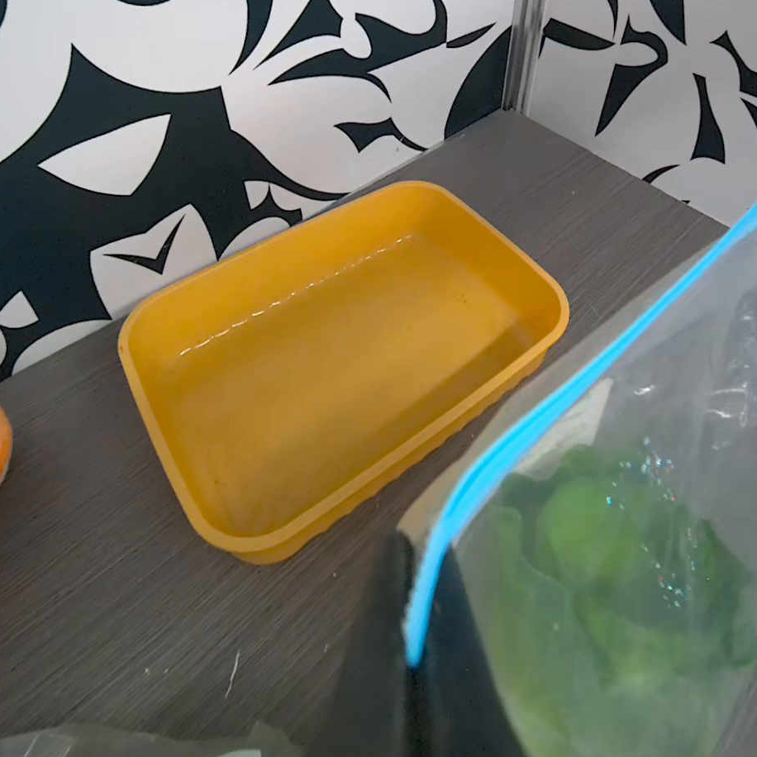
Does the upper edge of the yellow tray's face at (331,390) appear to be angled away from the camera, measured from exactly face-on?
Yes

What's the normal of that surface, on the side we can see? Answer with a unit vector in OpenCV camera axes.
(0.02, -0.55, -0.84)

